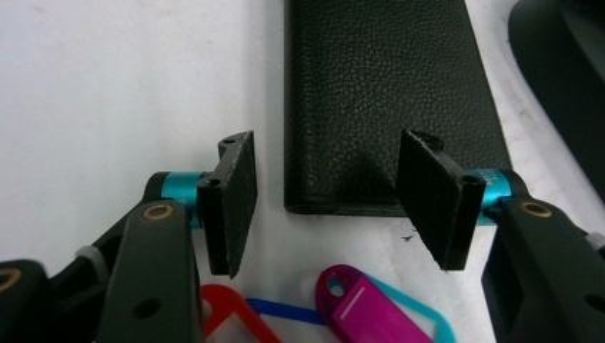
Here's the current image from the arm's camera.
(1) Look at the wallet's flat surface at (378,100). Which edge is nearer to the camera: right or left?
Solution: Left.
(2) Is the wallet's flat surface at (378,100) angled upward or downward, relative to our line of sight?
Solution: Up.
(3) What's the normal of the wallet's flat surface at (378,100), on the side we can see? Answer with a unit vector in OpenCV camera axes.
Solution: (0.27, -0.36, -0.89)
